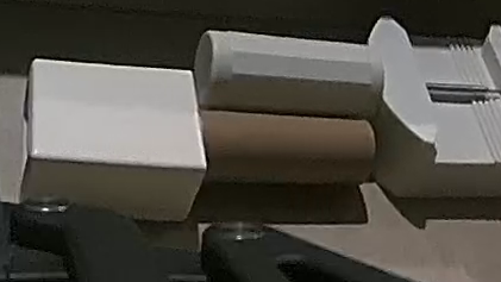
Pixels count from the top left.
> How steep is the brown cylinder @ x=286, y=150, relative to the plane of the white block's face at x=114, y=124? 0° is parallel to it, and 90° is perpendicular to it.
1°
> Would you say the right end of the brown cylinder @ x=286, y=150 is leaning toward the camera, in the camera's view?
no
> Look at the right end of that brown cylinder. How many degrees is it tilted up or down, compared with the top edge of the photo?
2° down
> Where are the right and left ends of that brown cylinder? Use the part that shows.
x=374, y=152 and x=197, y=147
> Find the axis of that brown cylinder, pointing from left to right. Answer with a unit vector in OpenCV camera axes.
[0.96, 0.05, 0.29]
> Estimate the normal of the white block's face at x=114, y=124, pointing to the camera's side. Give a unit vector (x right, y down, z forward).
[0.27, -0.64, -0.72]
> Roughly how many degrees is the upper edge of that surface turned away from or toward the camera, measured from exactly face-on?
42° away from the camera
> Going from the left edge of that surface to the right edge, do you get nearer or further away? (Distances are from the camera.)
further away
